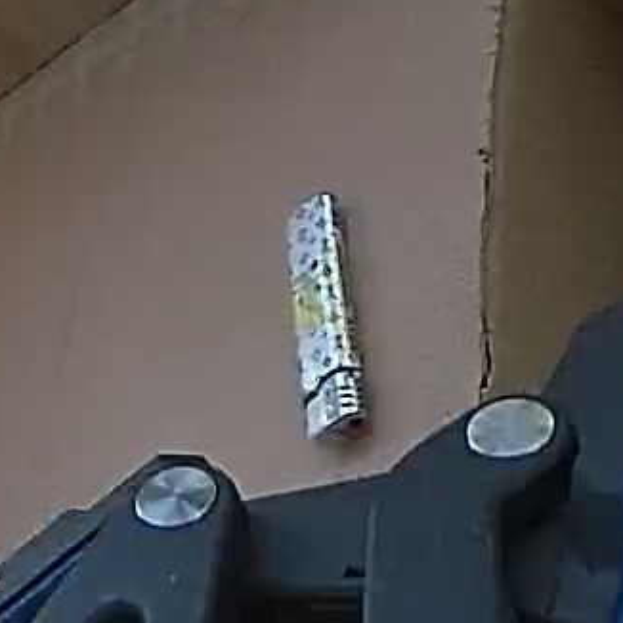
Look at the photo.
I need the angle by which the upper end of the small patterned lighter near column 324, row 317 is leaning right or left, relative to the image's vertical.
6° left
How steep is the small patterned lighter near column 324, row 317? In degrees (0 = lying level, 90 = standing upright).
0°
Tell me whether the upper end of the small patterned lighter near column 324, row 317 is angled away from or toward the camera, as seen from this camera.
Away
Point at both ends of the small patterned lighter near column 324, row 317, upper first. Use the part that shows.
column 314, row 192 and column 340, row 442
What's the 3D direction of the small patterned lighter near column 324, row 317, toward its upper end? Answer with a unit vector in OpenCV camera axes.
x=-0.05, y=-0.83, z=0.56
